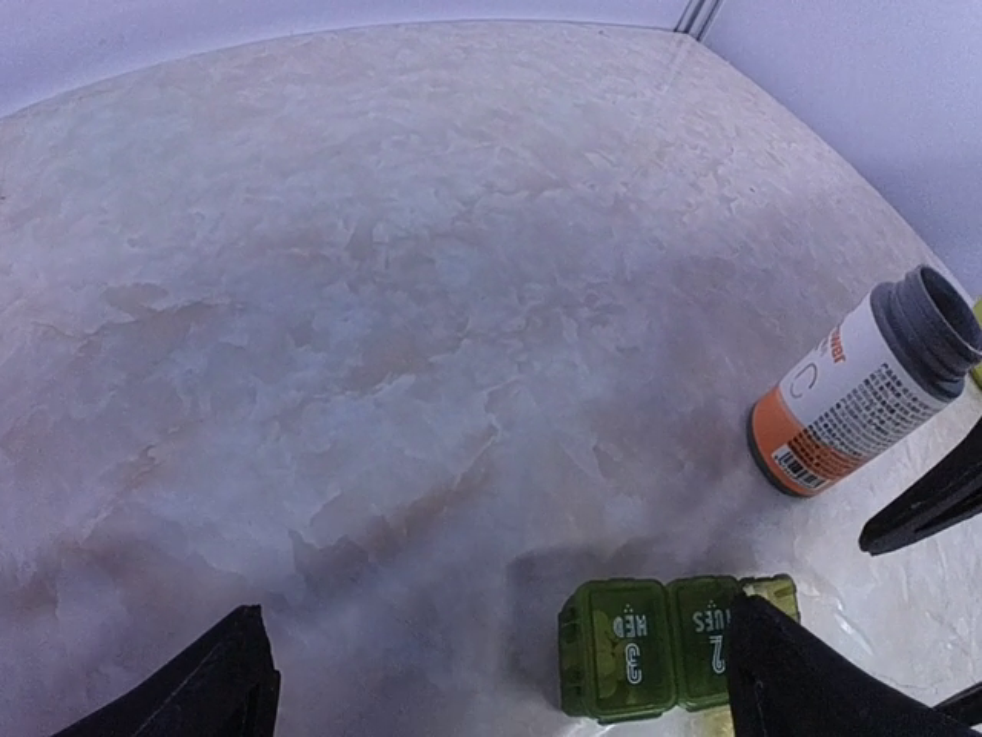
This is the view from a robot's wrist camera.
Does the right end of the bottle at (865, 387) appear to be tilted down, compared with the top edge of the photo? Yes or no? No
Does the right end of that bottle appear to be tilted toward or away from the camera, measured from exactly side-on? Toward
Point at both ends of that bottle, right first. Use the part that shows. (964, 298) and (760, 468)
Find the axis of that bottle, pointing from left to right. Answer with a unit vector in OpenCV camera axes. (0.30, -0.58, -0.76)
